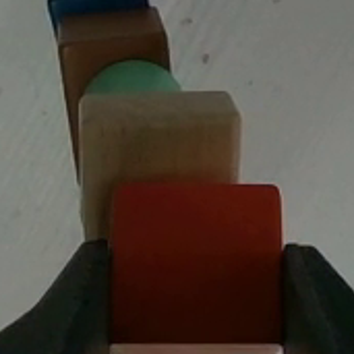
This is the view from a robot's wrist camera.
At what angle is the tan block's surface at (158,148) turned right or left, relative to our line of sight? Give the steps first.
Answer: Normal (right, down, forward): x=-0.06, y=0.14, z=-0.99
Result: left by 5°
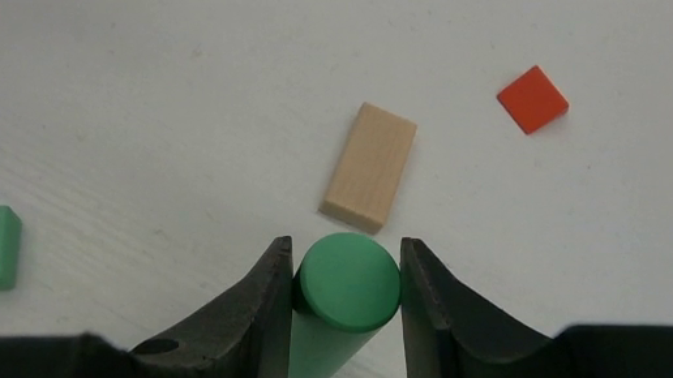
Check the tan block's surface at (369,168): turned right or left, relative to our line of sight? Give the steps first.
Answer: Normal (right, down, forward): x=0.14, y=-0.46, z=-0.88
Result: right
